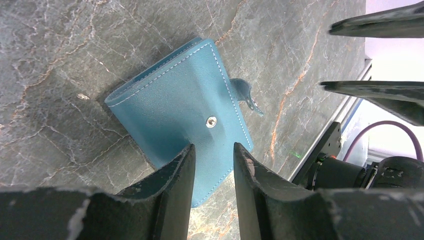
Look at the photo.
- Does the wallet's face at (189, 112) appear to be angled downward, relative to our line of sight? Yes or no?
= yes
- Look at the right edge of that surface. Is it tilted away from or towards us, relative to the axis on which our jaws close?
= away from us
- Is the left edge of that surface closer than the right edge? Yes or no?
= yes
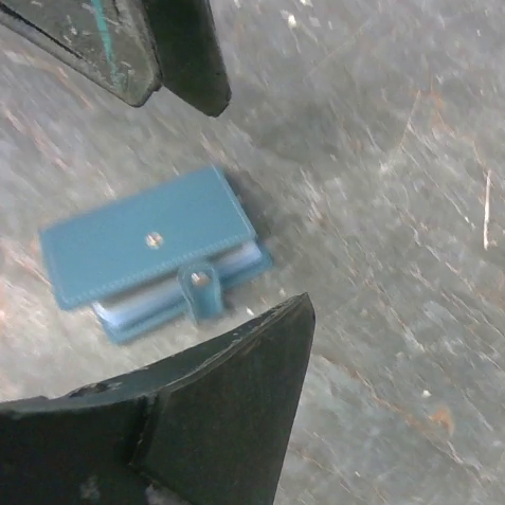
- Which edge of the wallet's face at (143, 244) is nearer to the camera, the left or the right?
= the right edge
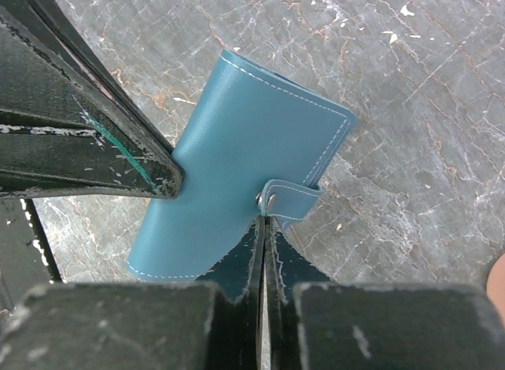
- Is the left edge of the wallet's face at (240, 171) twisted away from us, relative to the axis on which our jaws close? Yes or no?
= no
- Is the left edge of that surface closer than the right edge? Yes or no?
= yes
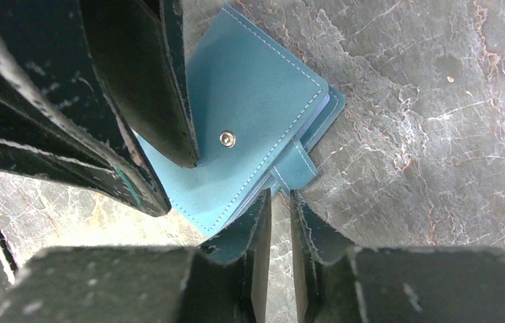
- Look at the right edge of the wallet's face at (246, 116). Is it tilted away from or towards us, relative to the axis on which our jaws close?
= towards us
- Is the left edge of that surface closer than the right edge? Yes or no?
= no
